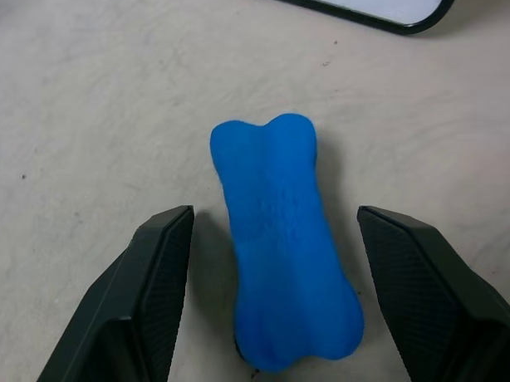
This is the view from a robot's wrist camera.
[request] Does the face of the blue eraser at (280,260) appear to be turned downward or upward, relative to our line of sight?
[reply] Up.
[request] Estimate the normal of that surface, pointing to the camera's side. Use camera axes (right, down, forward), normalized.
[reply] x=-0.07, y=-0.43, z=-0.90
